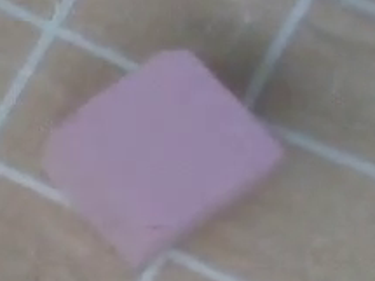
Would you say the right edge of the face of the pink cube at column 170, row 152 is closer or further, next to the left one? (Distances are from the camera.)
further

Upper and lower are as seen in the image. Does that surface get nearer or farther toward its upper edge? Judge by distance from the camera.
farther

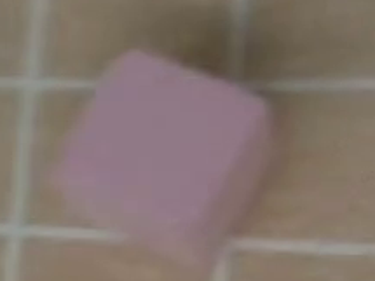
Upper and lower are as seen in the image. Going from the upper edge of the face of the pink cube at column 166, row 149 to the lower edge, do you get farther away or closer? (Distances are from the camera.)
closer

